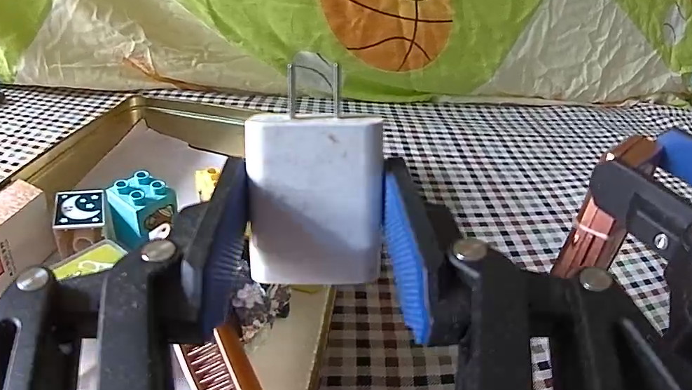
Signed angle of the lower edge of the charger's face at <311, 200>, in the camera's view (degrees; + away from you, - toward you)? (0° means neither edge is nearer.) 20
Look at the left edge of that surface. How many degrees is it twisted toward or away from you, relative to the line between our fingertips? 3° away from me
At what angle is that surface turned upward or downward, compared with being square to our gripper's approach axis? 14° upward
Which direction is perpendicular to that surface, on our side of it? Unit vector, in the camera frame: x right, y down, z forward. (0.04, 0.33, -0.94)
